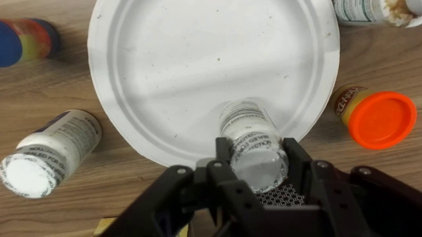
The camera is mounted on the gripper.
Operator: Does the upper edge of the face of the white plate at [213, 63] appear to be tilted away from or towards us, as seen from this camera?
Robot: towards
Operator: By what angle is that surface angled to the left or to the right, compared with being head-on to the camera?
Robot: right by 2°
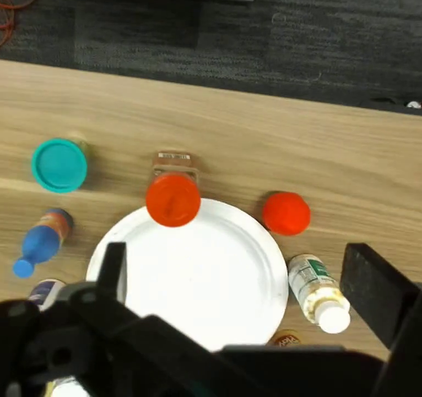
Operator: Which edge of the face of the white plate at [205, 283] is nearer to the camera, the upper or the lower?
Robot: upper
